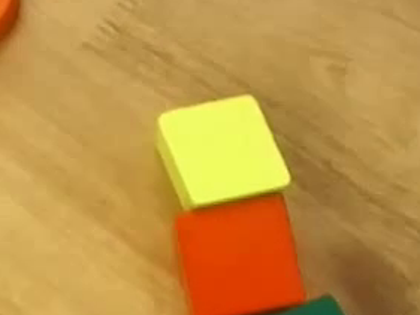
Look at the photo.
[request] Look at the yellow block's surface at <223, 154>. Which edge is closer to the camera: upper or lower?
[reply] lower
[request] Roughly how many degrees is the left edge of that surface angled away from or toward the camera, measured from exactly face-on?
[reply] 3° toward
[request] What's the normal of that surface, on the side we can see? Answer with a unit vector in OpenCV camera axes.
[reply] [0.03, -0.20, -0.98]
